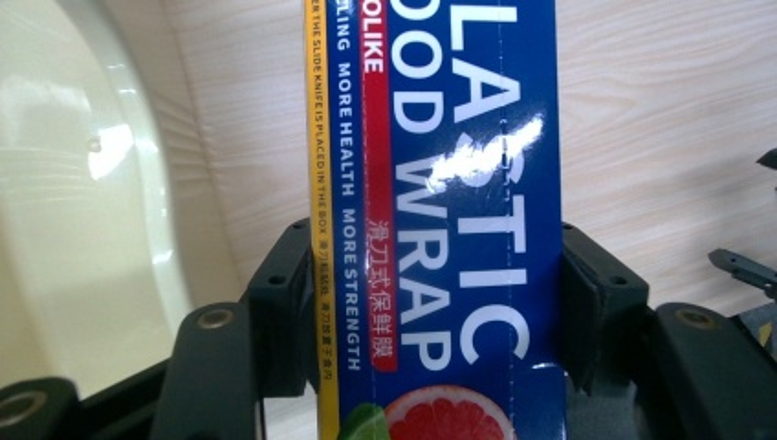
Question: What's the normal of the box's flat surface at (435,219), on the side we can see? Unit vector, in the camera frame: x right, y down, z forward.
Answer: [0.06, -0.03, -1.00]

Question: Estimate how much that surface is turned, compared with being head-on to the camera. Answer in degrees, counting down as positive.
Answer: -2

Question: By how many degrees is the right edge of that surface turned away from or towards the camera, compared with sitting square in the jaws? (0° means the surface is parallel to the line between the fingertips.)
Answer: away from the camera by 3 degrees

